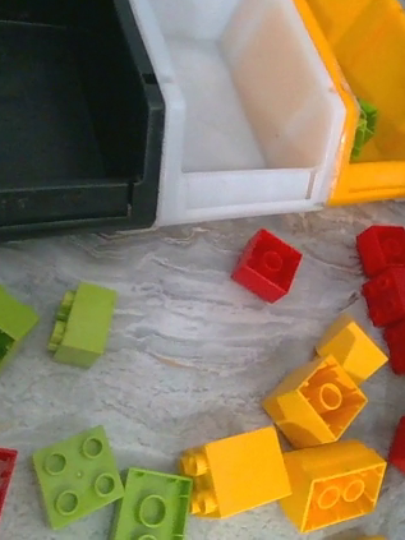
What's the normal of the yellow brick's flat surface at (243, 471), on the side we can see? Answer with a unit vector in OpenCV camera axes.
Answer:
x=0.33, y=-0.39, z=-0.86
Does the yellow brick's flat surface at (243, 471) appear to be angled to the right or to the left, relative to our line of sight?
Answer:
to the right
